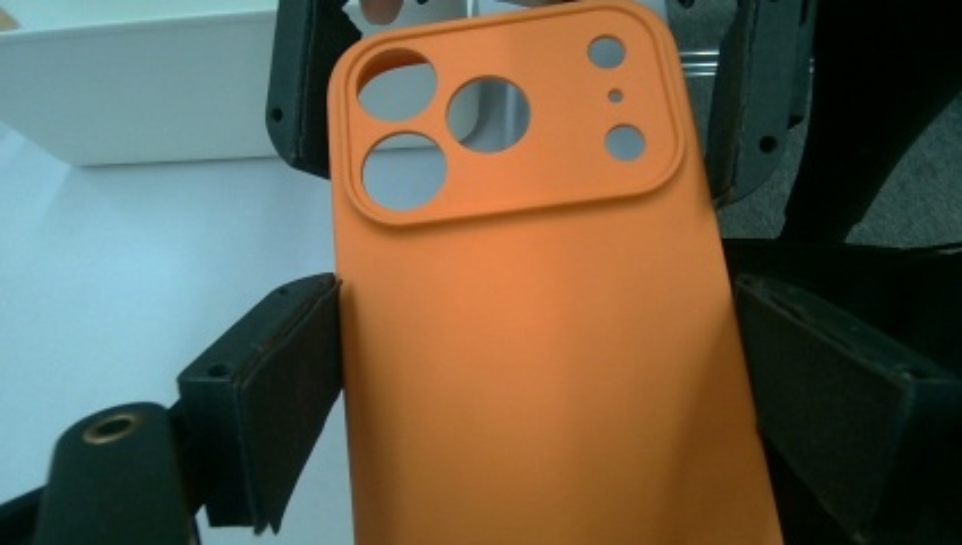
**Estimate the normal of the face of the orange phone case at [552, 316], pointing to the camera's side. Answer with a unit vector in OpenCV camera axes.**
x=-0.06, y=-0.19, z=-0.98

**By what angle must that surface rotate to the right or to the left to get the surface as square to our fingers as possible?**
turn it to the right by 4°

